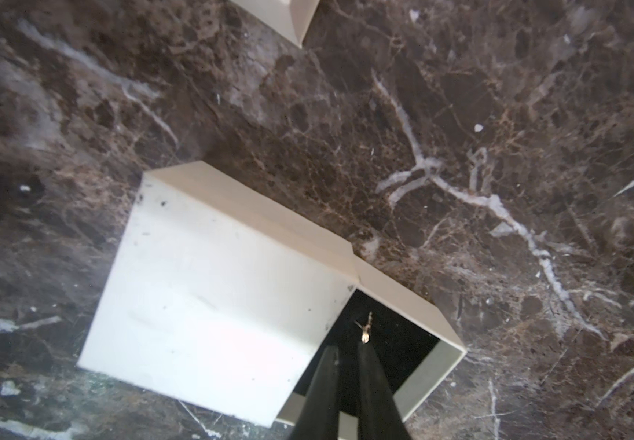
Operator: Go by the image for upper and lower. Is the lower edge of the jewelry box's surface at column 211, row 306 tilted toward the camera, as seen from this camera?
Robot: No
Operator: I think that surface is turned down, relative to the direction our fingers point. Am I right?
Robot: No
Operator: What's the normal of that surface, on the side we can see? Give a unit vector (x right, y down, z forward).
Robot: x=-0.02, y=0.30, z=-0.95
